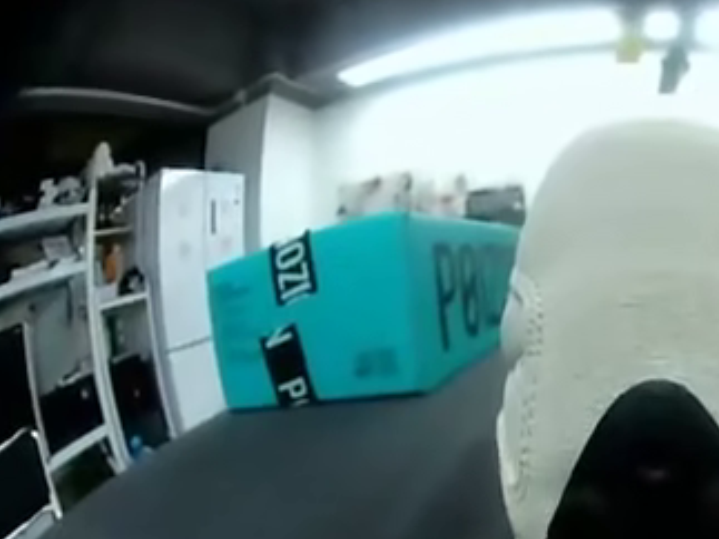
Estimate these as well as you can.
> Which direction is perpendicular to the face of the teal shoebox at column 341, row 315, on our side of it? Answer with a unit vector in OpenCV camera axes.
x=-0.54, y=0.05, z=-0.84
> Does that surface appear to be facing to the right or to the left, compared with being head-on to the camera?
left
